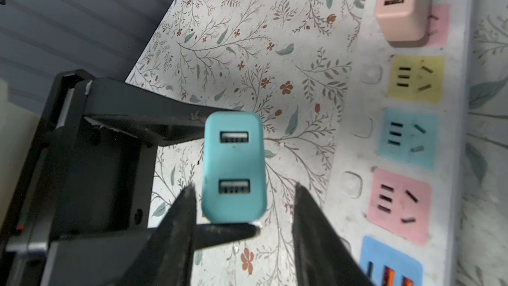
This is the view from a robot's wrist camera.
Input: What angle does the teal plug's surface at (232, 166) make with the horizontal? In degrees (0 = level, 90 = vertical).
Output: 46°
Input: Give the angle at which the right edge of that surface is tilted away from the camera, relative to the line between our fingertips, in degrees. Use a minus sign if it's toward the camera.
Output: 4
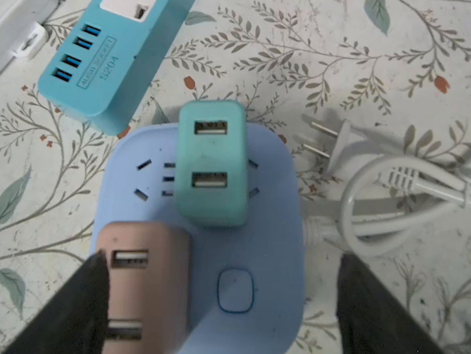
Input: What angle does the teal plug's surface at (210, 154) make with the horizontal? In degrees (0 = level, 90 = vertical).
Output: 6°
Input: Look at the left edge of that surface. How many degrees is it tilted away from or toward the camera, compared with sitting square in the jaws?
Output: away by 6°
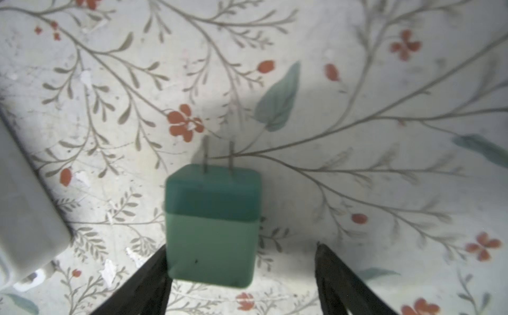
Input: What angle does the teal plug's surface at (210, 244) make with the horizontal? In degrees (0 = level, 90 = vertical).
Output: 2°
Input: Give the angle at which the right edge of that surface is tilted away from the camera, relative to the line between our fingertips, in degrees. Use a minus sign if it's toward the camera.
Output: -4
